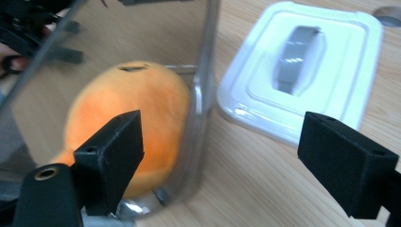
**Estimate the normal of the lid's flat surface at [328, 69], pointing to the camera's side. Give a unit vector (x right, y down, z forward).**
[-0.22, -0.51, -0.83]

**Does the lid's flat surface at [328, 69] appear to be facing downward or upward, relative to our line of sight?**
upward

